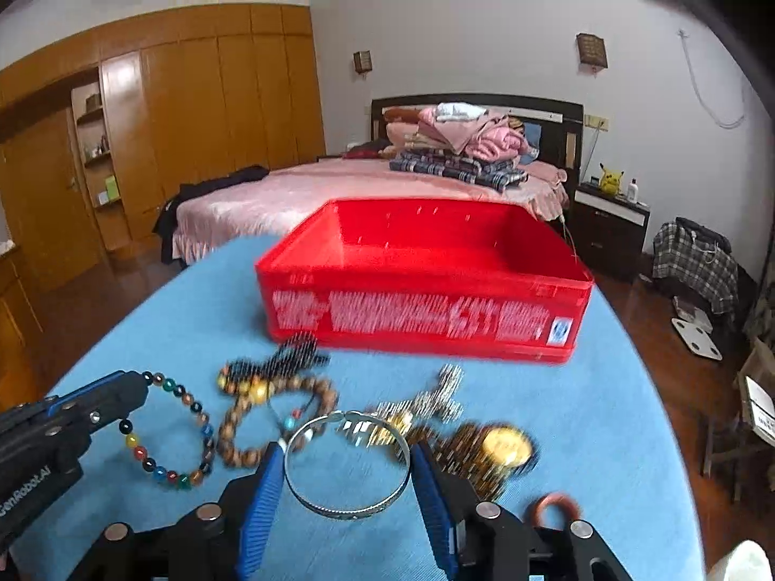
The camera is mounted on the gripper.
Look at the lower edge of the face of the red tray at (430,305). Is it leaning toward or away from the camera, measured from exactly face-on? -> away
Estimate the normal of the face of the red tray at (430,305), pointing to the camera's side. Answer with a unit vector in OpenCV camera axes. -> (-0.12, 0.45, -0.88)
